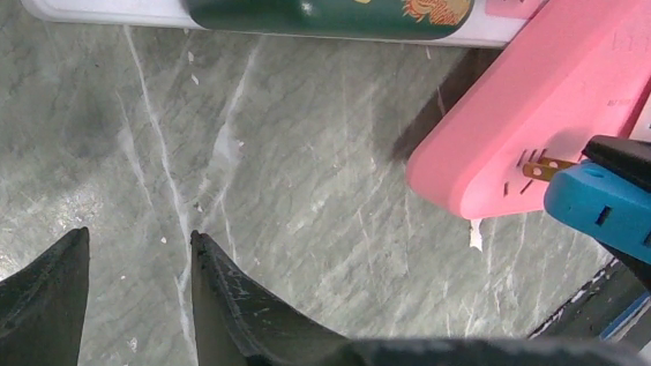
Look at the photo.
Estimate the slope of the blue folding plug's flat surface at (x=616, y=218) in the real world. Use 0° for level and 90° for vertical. 86 degrees
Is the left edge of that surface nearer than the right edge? nope
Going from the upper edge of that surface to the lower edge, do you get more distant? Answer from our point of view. yep
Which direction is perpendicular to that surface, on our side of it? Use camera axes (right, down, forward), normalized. [-0.73, 0.20, -0.65]
